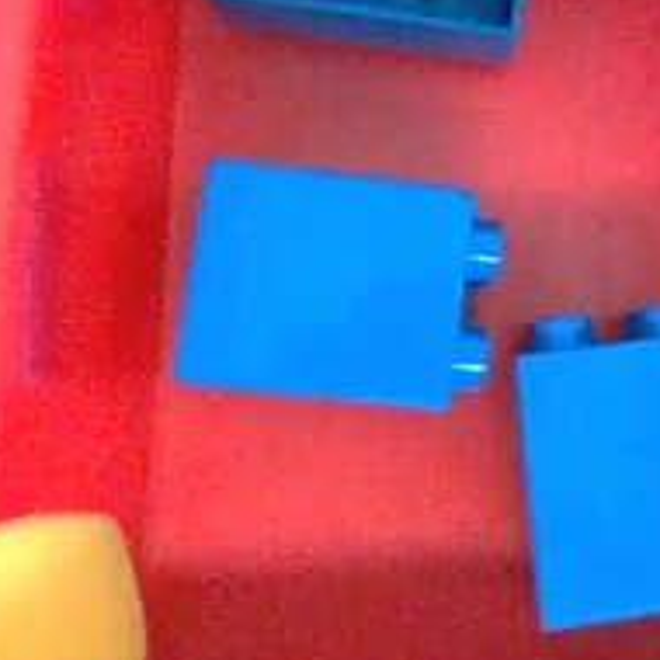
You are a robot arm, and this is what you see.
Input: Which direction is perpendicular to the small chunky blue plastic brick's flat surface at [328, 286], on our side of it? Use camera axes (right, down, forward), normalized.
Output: (-0.05, -0.05, -1.00)
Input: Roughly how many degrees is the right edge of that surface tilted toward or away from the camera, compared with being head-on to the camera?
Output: Toward the camera by 3 deg
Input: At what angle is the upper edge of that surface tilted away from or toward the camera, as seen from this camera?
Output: Away from the camera by 4 deg
